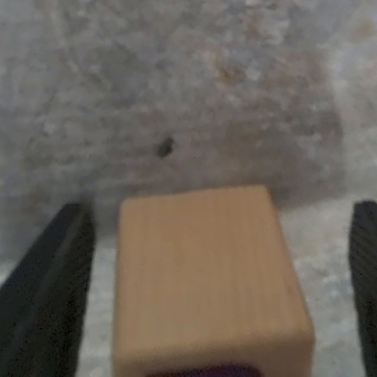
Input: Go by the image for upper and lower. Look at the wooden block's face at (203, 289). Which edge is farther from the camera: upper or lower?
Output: the upper edge
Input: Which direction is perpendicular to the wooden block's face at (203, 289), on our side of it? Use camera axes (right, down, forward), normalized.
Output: x=-0.05, y=-0.75, z=-0.66
